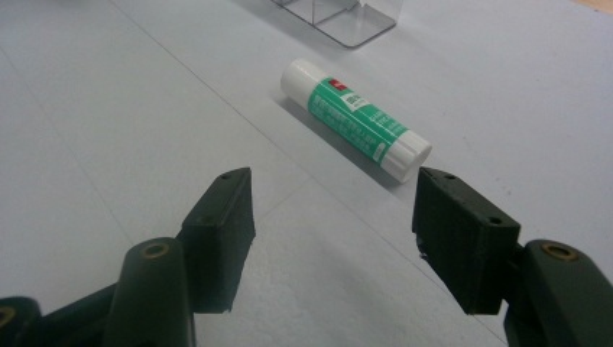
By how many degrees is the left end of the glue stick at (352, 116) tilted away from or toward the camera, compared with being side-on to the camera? Away from the camera by 24°.
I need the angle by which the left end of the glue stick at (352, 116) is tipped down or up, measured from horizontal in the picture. Up by 38°.
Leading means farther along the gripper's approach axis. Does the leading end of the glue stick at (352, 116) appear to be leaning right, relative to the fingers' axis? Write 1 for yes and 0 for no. 0
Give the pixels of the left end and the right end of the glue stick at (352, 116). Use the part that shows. (287, 66) and (418, 167)
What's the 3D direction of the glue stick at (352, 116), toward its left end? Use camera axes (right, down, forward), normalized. (-0.68, -0.63, 0.38)
